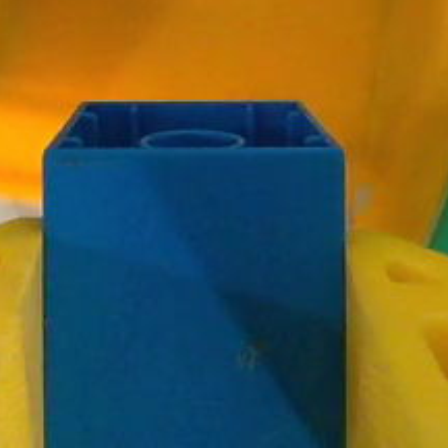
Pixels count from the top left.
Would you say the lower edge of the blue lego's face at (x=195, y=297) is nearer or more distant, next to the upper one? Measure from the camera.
more distant
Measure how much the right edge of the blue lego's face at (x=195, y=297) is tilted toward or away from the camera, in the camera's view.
1° away from the camera
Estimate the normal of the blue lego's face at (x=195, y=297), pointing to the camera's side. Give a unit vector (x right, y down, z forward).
(0.04, 0.22, -0.98)
